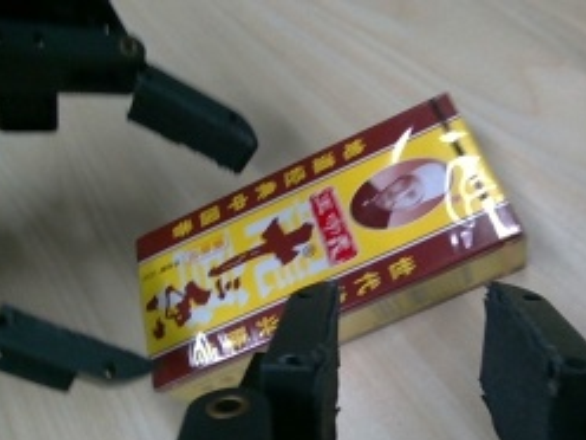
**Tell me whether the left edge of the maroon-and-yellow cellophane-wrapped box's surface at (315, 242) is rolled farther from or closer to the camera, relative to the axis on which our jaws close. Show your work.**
Normal (right, down, forward): (-0.39, -0.48, -0.79)
Line between the fingertips: (0.99, 0.00, -0.12)
Result: farther

